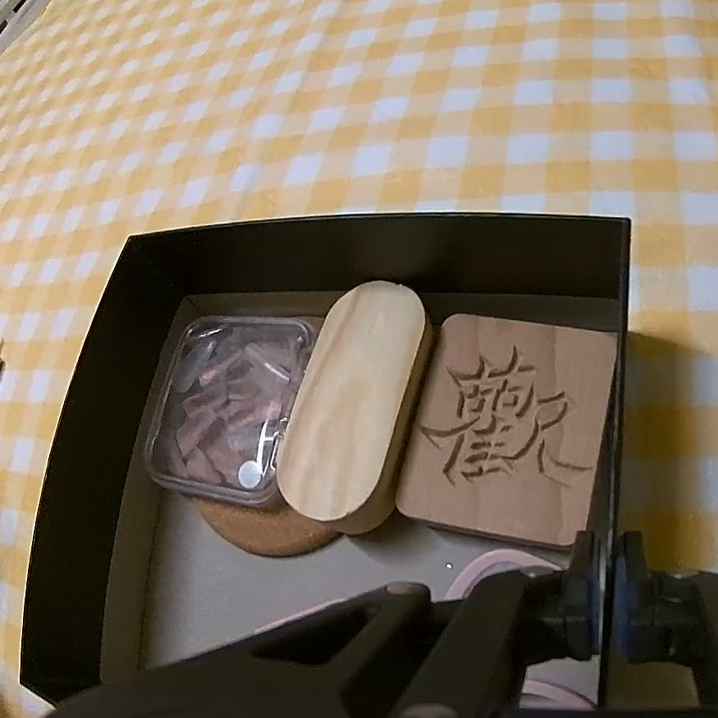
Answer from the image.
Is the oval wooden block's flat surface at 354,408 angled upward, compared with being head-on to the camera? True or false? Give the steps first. Normal (right, down, forward): [-0.37, -0.42, -0.83]
Result: True
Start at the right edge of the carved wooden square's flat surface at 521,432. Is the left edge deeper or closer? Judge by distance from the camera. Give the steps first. Normal (right, down, forward): [-0.36, -0.43, -0.83]
Result: Deeper
